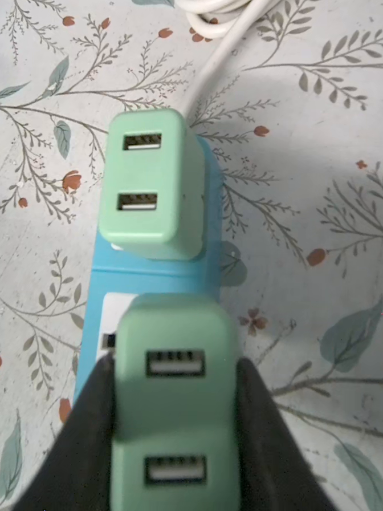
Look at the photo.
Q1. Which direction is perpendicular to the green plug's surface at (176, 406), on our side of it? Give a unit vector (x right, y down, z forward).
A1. x=0.07, y=0.00, z=-1.00

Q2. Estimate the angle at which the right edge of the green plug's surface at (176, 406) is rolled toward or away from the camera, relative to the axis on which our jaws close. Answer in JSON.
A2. {"direction": "away", "degrees": 1}

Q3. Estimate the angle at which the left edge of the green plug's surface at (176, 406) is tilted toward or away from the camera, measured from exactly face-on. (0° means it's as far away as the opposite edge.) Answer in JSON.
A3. {"direction": "toward", "degrees": 2}

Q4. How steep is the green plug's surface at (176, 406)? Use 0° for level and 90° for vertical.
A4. 18°

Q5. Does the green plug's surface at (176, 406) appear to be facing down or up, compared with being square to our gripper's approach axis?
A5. up

